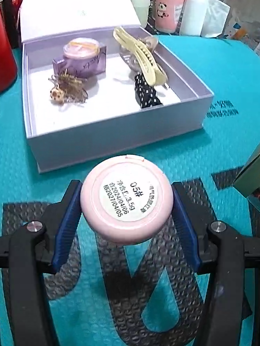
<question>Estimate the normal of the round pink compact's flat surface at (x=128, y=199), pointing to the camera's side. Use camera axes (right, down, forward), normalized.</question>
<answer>(0.06, -0.46, -0.89)</answer>
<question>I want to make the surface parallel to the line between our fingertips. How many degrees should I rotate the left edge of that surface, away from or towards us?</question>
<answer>turn it away from us by 1°</answer>
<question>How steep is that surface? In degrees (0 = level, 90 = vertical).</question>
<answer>3°</answer>
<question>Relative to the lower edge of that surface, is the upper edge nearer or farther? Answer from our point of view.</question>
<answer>farther</answer>
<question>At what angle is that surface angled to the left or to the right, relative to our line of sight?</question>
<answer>to the right by 3°</answer>
